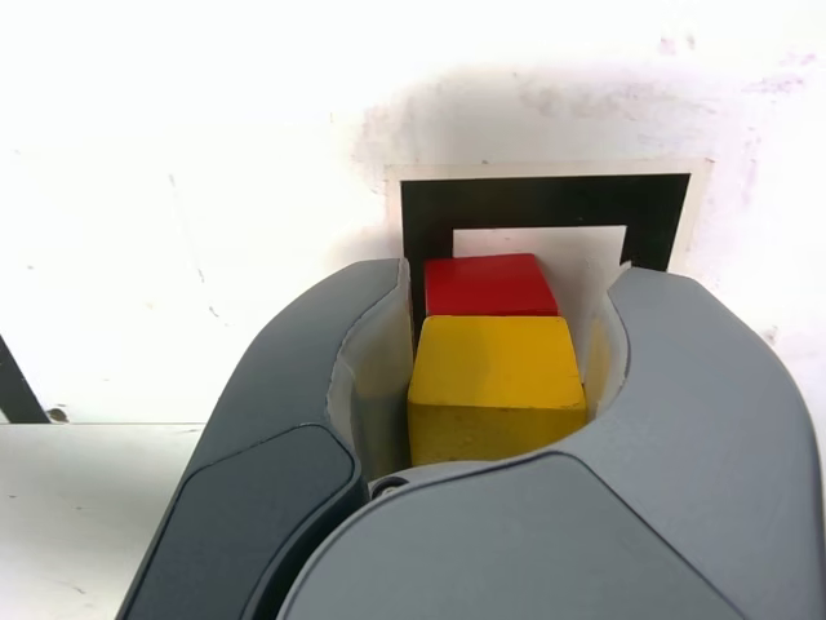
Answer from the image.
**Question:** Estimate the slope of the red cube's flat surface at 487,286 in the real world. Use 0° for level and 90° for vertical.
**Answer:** 89 degrees

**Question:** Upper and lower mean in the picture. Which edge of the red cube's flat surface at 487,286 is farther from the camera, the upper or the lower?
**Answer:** the upper edge

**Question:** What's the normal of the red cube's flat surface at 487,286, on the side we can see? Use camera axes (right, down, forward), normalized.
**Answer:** x=-0.05, y=-0.84, z=-0.54

